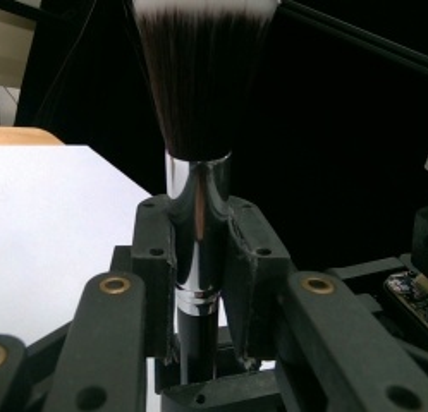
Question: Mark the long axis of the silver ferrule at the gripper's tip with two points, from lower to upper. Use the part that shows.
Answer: column 200, row 315 and column 194, row 152

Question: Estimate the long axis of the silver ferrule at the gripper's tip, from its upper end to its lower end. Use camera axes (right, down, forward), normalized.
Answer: (0.01, 0.91, 0.41)

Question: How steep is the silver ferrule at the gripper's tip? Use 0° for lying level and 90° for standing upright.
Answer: 62 degrees

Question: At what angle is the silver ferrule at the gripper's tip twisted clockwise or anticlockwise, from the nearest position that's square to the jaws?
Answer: anticlockwise by 4 degrees

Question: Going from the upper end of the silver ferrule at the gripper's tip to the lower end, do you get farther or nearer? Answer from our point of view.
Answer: farther

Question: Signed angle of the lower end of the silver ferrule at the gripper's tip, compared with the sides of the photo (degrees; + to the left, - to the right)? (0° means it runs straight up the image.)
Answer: -2

